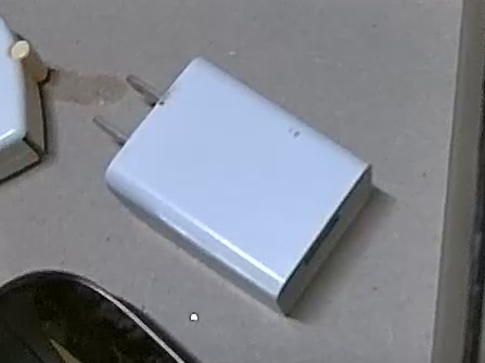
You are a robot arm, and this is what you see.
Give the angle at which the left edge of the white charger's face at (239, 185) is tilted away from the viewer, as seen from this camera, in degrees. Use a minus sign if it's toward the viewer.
10

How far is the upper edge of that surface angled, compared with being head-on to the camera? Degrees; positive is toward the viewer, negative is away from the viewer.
-18

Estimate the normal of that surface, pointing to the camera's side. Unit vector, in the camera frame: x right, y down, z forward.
[-0.15, -0.32, -0.94]

